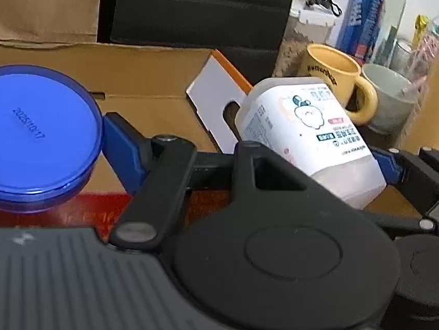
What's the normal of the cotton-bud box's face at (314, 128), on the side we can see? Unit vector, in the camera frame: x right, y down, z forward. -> x=0.42, y=-0.55, z=-0.72
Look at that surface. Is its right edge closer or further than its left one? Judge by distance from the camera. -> further
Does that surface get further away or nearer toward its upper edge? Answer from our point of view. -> further away
